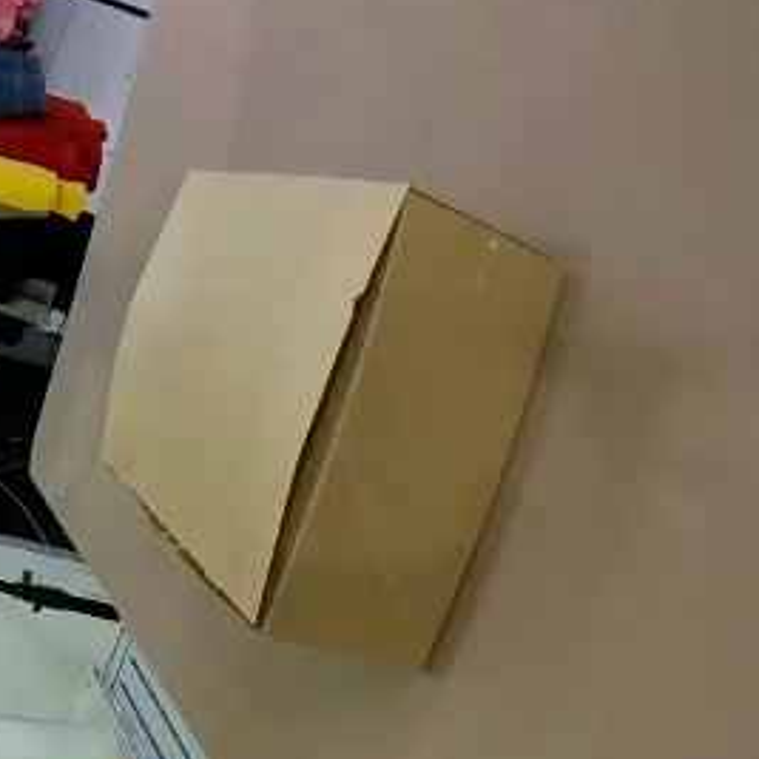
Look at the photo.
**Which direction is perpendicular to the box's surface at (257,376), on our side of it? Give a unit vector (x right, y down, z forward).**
x=-0.80, y=-0.26, z=-0.54

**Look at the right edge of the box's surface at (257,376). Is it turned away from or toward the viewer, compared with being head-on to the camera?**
Toward.

